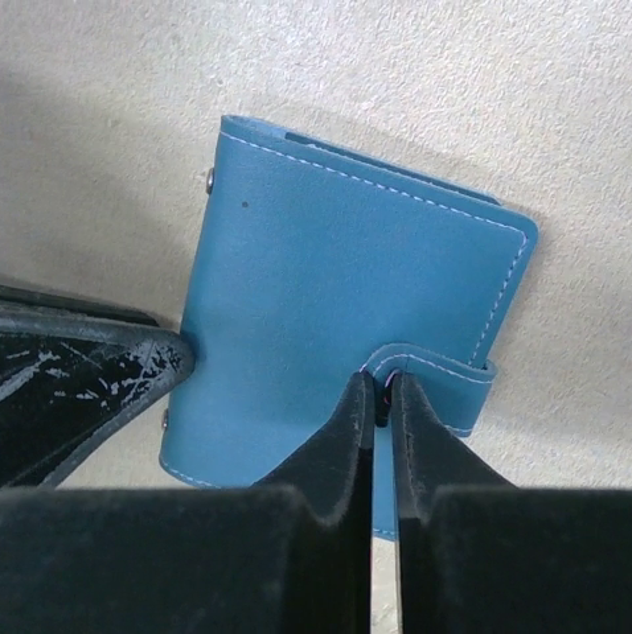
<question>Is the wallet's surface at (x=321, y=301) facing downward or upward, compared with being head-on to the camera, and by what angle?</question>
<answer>18° downward.</answer>
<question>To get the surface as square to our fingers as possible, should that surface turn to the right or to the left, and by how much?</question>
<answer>Turn it 7° to the right.</answer>
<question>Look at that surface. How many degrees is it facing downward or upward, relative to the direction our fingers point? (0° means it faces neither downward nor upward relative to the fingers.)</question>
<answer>31° upward.</answer>
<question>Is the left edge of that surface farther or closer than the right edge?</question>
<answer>Farther.</answer>
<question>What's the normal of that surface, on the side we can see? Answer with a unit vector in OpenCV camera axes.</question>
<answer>x=-0.22, y=0.32, z=-0.92</answer>
